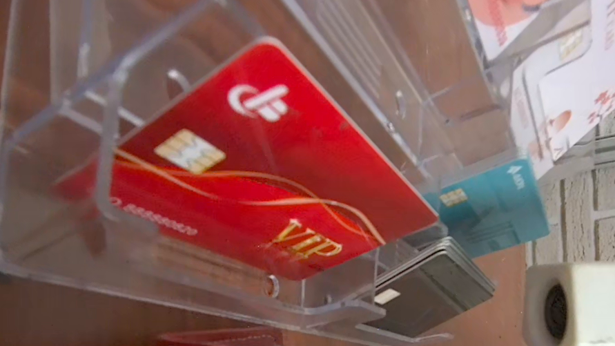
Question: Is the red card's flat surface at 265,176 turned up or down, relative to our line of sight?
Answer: down

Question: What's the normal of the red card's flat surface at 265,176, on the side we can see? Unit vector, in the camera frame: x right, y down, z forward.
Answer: [0.17, 0.84, -0.52]

